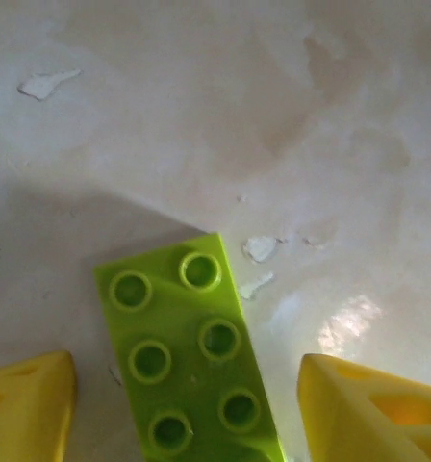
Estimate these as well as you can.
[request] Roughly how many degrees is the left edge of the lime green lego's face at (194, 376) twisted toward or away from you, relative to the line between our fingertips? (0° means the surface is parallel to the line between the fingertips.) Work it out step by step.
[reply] Normal (right, down, forward): [0.14, -0.17, -0.98]
Line between the fingertips: [1.00, 0.01, 0.08]
Result: 4 degrees toward me.
